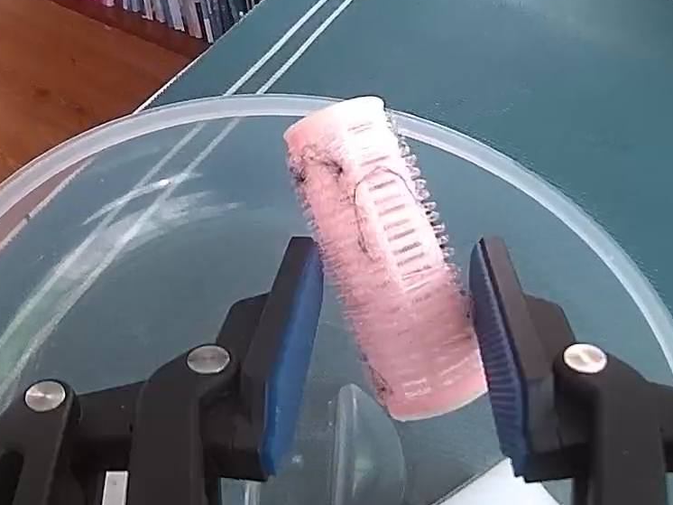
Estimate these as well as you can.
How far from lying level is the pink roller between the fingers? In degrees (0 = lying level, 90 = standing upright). 25 degrees.
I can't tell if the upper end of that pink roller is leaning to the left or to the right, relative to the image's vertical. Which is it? Left.
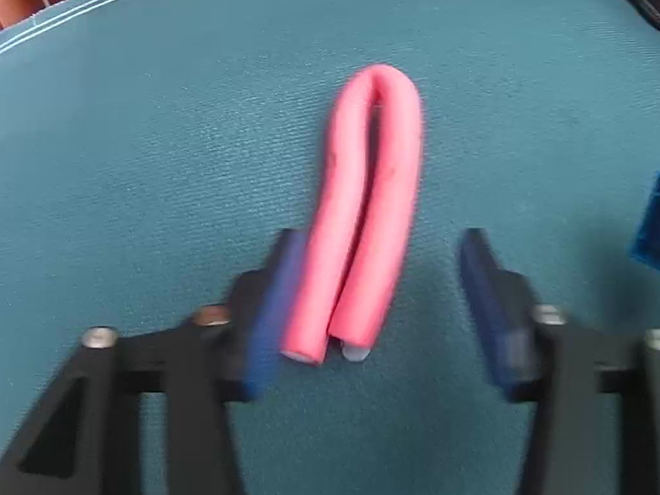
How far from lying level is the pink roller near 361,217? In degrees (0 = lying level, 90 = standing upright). 1 degree.
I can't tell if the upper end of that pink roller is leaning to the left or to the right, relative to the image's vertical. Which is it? Right.
